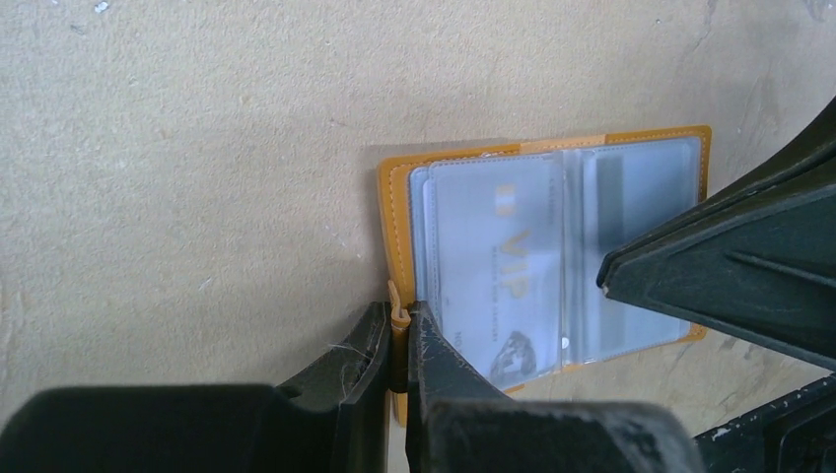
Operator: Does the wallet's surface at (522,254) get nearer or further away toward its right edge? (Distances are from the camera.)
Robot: further away
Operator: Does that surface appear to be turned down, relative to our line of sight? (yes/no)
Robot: yes
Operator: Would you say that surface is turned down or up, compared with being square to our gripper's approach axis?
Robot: up
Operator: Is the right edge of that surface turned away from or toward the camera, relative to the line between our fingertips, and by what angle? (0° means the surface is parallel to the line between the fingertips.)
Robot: away from the camera by 23 degrees
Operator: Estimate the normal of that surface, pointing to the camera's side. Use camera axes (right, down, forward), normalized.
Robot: (0.38, 0.16, -0.91)
